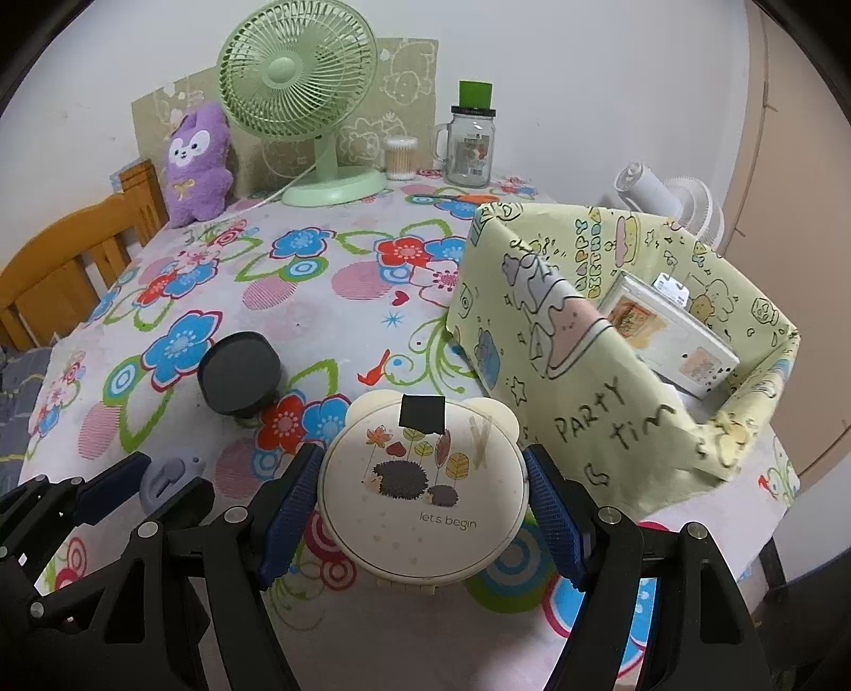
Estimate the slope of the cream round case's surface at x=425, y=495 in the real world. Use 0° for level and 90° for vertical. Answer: 5°
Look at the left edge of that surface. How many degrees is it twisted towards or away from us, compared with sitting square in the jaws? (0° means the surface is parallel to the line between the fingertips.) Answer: away by 2°
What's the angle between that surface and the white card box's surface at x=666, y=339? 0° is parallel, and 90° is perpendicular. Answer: 87°
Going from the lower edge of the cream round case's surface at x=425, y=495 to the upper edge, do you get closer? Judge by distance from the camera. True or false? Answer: false
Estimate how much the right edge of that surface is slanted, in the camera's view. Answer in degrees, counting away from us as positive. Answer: -2
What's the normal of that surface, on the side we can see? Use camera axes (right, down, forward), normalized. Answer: (-0.03, -0.75, -0.66)
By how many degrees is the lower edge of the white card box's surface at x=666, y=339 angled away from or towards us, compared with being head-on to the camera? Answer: away by 37°
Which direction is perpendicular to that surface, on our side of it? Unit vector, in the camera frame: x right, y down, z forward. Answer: (-0.29, 0.59, -0.75)
